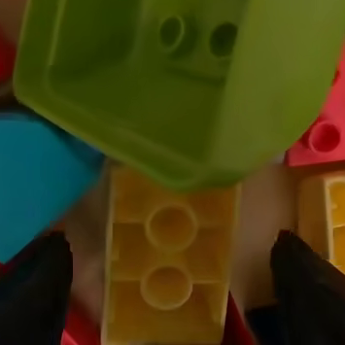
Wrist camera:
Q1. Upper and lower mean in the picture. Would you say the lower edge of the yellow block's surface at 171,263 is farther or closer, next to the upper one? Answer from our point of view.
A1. Farther.

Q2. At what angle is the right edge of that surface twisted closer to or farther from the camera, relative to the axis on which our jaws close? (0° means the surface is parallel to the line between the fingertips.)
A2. Farther by 2 degrees.

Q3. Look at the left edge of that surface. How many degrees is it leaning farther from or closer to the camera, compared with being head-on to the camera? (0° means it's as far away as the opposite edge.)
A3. Closer by 3 degrees.

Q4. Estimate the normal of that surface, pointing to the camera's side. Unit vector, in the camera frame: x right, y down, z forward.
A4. x=0.05, y=0.25, z=-0.97

